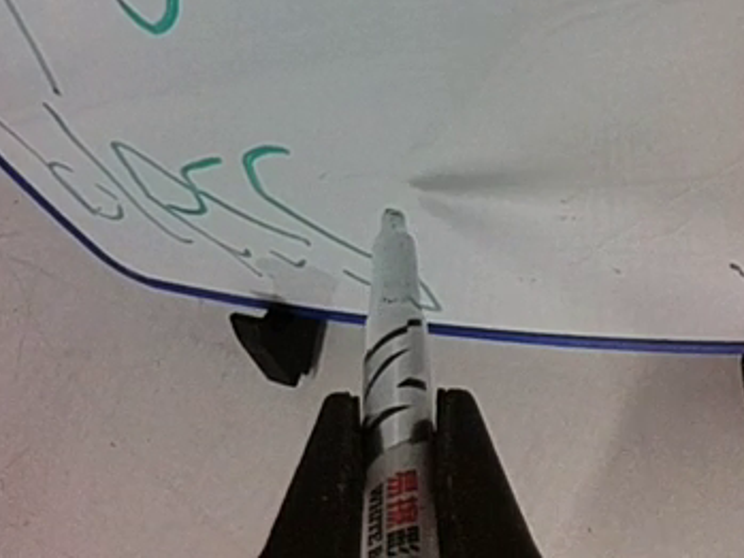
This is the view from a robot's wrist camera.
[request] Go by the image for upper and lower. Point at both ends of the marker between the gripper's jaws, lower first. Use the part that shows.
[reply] [400, 557] and [393, 209]
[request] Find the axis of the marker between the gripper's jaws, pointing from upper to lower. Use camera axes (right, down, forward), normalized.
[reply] (-0.02, 0.55, -0.84)
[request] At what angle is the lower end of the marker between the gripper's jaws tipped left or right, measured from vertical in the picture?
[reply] right by 1°
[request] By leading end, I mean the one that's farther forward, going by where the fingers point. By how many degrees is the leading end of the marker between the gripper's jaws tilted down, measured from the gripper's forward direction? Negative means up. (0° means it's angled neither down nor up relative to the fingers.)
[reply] 11
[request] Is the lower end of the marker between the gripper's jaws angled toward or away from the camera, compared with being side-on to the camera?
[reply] toward the camera
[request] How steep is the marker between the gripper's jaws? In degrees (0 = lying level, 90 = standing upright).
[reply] 38°
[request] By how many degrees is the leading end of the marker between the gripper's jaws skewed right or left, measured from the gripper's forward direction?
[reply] left by 1°
